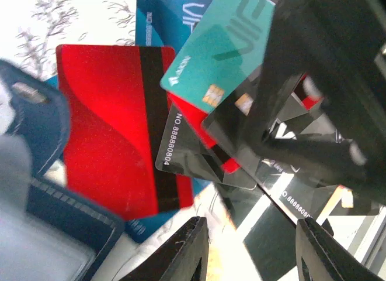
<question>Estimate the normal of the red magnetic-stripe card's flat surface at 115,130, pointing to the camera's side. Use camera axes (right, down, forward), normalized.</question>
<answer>[0.14, -0.14, -0.98]</answer>
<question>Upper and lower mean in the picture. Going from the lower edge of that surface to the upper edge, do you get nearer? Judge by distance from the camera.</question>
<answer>No.</answer>
